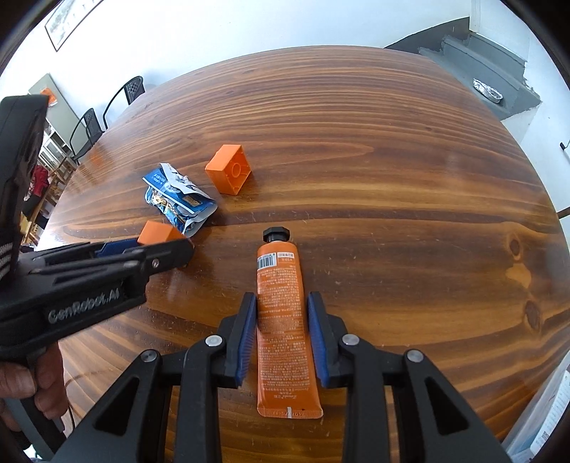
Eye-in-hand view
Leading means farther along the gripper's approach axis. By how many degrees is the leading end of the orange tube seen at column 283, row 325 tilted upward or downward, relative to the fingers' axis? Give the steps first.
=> Ends: upper column 278, row 226; lower column 288, row 421
Axis, lower to upper (right, down, forward): (-0.05, -0.84, 0.54)
Fingers: (-0.02, -0.20, 0.98)
Result: Up by 46 degrees.
